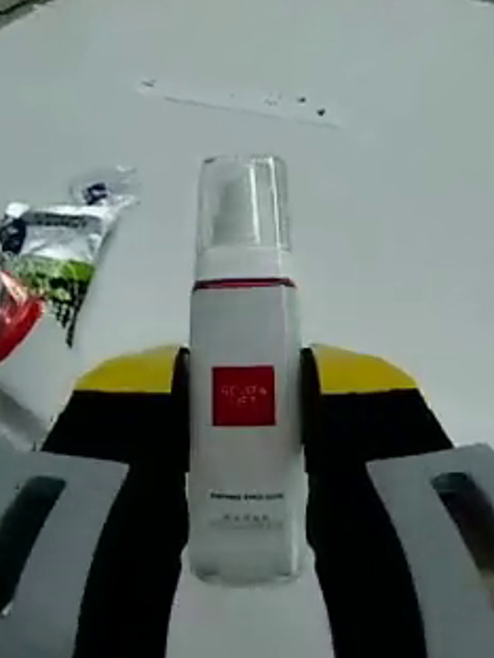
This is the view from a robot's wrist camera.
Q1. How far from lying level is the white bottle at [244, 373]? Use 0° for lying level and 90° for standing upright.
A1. 19°

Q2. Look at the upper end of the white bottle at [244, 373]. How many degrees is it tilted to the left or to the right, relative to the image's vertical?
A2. 0°

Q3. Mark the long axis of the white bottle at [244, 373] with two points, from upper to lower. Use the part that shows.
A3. [246, 156] and [243, 583]

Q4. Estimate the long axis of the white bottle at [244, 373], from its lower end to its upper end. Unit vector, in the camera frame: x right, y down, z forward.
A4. (0.01, -0.98, 0.20)

